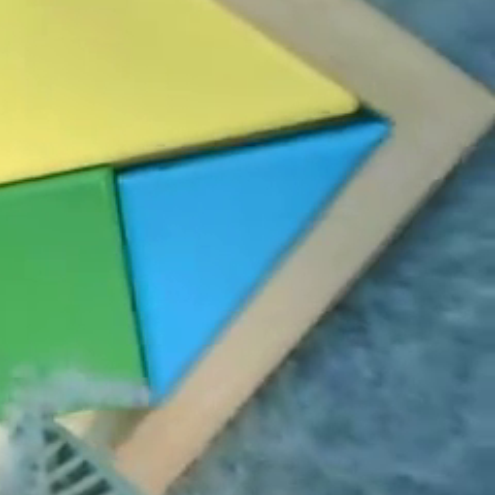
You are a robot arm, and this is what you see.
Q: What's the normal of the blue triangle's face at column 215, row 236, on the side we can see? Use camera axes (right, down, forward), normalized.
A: [0.28, 0.25, -0.93]
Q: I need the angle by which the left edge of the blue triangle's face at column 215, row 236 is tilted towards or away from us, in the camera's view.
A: 15 degrees towards us
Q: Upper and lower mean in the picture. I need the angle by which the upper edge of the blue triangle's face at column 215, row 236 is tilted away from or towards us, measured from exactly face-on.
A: 14 degrees towards us
